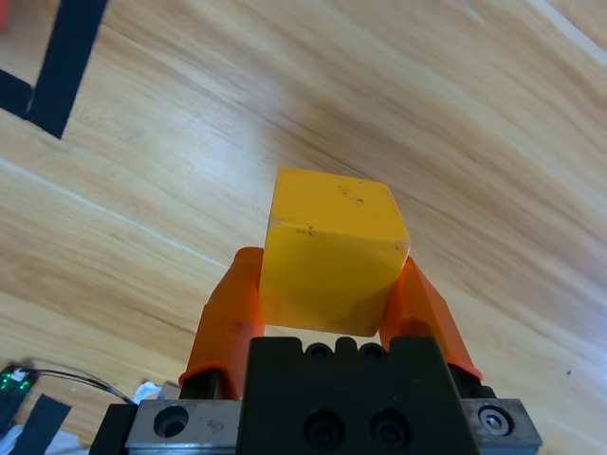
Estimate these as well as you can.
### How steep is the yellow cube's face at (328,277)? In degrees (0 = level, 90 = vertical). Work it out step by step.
Normal (right, down, forward): x=0.00, y=0.52, z=-0.85
Up: x=0.04, y=0.40, z=-0.92
Result: 8 degrees

